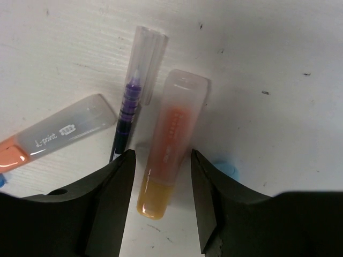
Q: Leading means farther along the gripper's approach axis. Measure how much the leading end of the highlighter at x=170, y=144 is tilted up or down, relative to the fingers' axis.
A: Up by 66 degrees
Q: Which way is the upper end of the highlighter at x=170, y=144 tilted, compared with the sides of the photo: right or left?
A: Right
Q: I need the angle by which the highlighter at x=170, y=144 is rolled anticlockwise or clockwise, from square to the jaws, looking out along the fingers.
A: Clockwise by 15 degrees
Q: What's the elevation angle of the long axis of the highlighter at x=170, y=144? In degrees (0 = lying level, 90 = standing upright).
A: 8 degrees
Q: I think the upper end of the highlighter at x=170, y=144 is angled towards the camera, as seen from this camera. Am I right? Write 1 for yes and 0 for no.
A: 1
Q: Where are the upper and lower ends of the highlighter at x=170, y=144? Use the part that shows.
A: x=190, y=73 and x=148, y=217
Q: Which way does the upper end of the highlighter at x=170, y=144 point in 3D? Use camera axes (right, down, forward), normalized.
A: (0.25, -0.87, -0.43)
